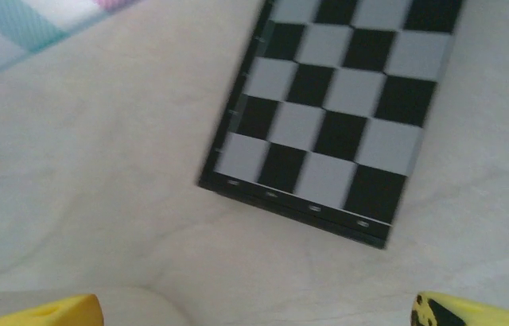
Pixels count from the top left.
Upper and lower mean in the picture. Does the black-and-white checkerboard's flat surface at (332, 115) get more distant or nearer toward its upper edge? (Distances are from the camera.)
More distant
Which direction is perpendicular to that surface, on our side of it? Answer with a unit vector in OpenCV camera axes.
(-0.35, -0.26, -0.90)
